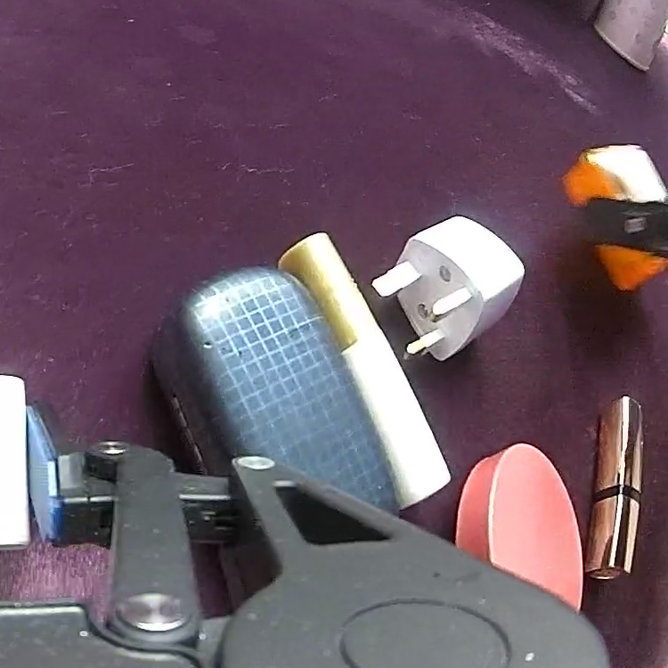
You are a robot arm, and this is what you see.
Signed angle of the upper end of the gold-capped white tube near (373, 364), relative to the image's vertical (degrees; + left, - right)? 26
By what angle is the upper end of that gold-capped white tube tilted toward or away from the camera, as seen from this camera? away from the camera by 5 deg
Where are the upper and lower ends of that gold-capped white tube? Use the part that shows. (305, 238) and (432, 495)
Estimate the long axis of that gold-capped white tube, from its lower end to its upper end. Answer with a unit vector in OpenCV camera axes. [-0.48, -0.86, 0.15]
